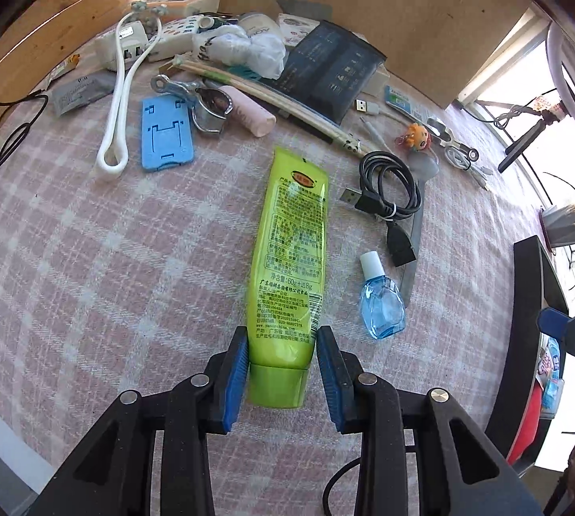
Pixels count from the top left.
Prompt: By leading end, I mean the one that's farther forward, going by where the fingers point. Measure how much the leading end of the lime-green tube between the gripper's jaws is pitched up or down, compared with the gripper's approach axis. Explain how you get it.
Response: Ends: upper (302, 149); lower (273, 408)
Axis, lower to upper (right, down, forward): [0.10, -0.91, 0.40]
Fingers: [-0.02, -0.22, 0.98]
Result: Up by 54 degrees.

